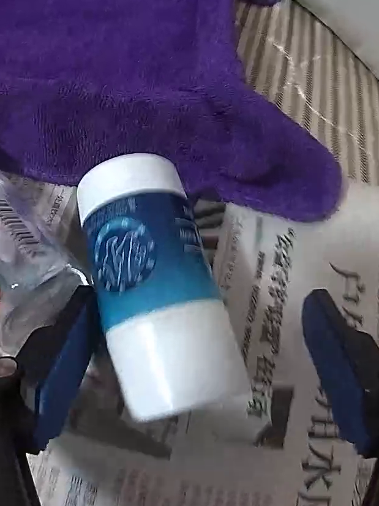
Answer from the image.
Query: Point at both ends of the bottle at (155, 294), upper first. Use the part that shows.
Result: (123, 154) and (193, 431)
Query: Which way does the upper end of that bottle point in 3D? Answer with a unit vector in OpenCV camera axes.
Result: x=-0.26, y=-0.91, z=0.32
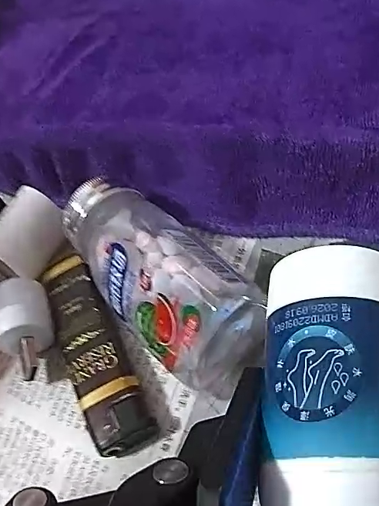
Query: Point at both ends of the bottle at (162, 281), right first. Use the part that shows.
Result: (253, 367) and (75, 190)
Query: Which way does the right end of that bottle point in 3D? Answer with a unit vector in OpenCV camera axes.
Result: x=0.61, y=0.54, z=-0.58
